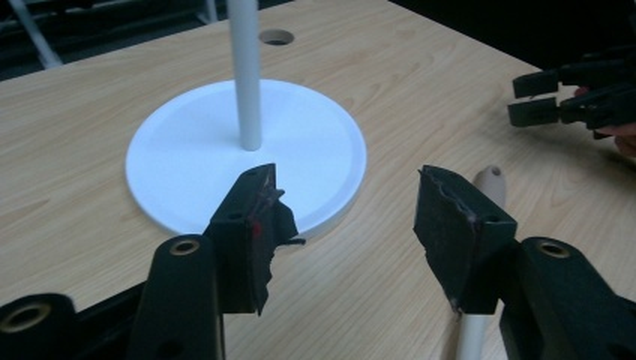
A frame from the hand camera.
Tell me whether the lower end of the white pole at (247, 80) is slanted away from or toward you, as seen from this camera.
Away.
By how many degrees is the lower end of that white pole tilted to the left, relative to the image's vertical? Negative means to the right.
-3
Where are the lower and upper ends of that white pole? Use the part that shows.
(251, 150) and (242, 0)
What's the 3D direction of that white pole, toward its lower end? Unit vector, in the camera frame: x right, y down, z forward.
x=-0.11, y=0.65, z=0.75
